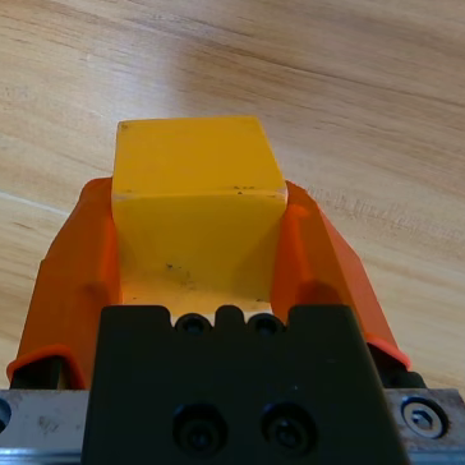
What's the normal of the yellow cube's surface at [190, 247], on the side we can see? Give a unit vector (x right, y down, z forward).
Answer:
x=0.10, y=0.64, z=-0.77
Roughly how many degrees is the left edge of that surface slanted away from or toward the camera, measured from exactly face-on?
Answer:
Toward by 3°
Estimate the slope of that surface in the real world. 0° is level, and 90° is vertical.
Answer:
12°
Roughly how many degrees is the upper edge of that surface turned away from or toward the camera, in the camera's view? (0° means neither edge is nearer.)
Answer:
Toward by 41°
